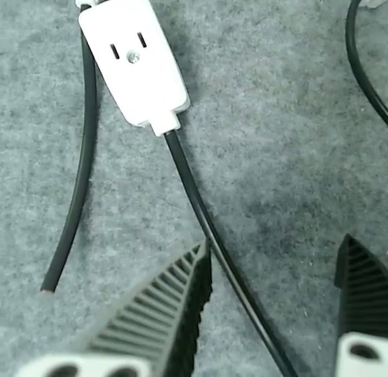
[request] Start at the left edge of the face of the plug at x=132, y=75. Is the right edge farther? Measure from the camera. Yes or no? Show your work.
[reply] Normal (right, down, forward): x=-0.11, y=0.09, z=-0.99
Result: no
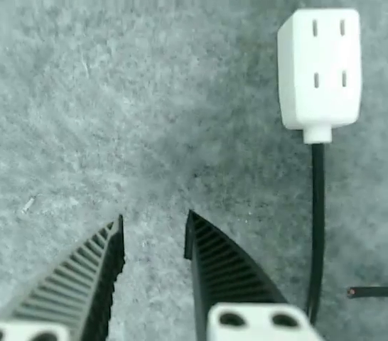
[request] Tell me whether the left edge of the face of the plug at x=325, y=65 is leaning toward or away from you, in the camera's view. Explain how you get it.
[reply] Normal (right, down, forward): x=0.07, y=0.03, z=-1.00
Result: toward
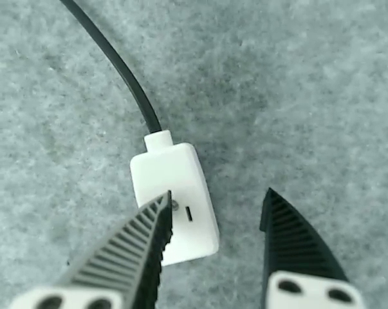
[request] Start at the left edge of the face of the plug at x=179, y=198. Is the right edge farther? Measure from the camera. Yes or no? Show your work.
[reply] Normal (right, down, forward): x=-0.12, y=-0.07, z=-0.99
Result: no
